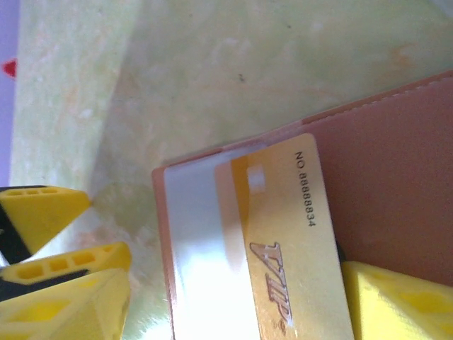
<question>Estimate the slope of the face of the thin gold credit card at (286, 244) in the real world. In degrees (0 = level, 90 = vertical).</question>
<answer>6 degrees</answer>
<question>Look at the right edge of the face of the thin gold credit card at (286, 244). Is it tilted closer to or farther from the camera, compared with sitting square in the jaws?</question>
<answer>Closer to the camera</answer>
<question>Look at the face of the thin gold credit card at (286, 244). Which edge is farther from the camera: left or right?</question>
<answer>The left edge</answer>
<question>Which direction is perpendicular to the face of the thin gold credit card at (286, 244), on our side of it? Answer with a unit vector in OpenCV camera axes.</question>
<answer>[-0.74, 0.02, -0.67]</answer>
